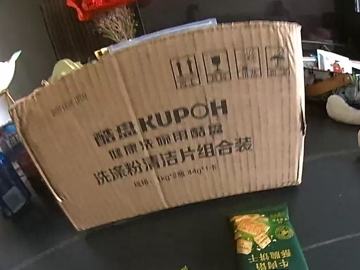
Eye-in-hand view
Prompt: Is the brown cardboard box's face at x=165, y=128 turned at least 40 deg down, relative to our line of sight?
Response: No.

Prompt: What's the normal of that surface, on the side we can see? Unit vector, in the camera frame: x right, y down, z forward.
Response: (0.00, 0.39, -0.92)

